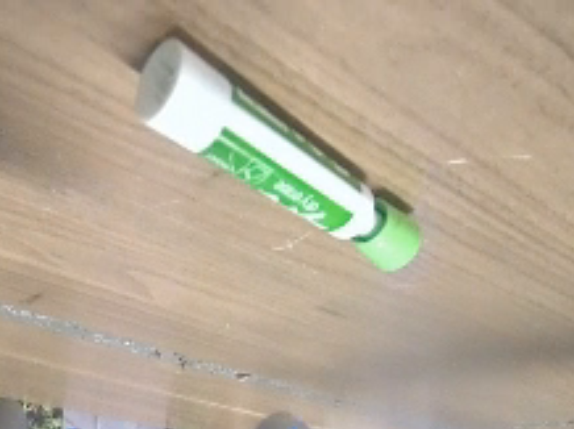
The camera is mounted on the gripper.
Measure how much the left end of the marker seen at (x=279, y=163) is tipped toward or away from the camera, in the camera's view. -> 46° toward
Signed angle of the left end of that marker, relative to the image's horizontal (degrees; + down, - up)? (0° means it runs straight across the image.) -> -34
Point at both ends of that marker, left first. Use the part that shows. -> (x=142, y=71) and (x=415, y=254)
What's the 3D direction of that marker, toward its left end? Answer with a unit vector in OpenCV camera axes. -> x=-0.61, y=-0.34, z=-0.72
